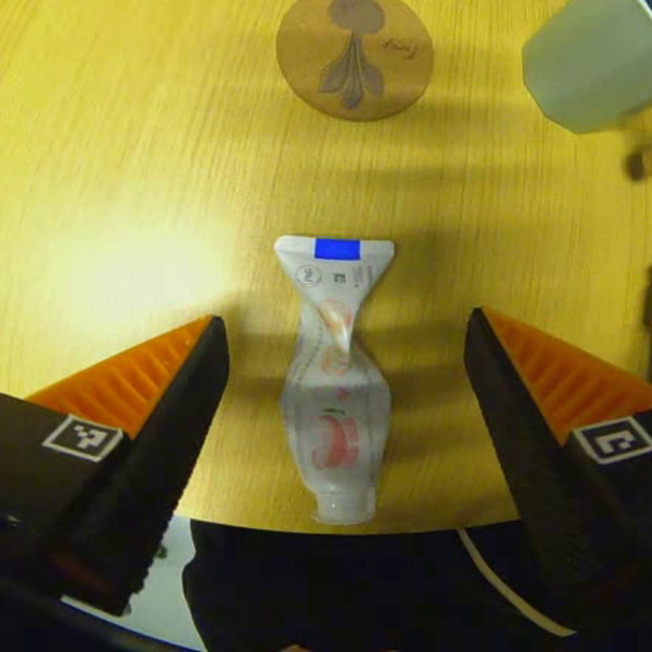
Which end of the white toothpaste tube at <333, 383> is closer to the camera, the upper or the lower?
the upper end

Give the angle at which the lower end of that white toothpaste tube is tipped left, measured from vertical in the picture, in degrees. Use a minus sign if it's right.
-3

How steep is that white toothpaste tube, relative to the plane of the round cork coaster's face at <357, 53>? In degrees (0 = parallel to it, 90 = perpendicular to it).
3°

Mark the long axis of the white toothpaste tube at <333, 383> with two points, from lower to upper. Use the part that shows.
<342, 524> and <327, 236>

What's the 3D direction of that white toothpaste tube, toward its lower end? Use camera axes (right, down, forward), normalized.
[0.03, 0.98, 0.18]

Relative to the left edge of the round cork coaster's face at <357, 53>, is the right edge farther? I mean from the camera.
yes

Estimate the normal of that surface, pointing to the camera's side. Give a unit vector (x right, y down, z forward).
[0.17, 0.13, -0.98]

